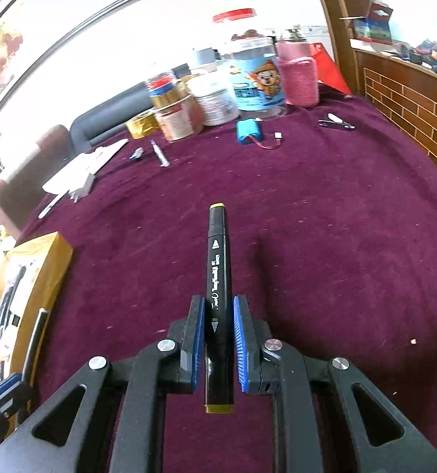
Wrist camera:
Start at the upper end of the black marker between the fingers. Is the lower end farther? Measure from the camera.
No.
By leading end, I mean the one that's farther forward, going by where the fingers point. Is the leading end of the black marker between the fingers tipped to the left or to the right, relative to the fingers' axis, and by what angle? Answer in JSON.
{"direction": "none", "degrees": 0}
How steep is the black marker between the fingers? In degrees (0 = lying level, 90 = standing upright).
0 deg.
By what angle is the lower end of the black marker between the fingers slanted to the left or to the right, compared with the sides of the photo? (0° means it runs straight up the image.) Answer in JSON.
{"direction": "none", "degrees": 0}
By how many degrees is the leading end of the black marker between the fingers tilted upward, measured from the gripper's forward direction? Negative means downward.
37
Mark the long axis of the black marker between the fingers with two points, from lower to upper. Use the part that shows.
(219, 413) and (218, 203)
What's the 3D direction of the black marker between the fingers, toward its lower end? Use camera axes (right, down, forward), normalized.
[0.01, 0.76, -0.65]
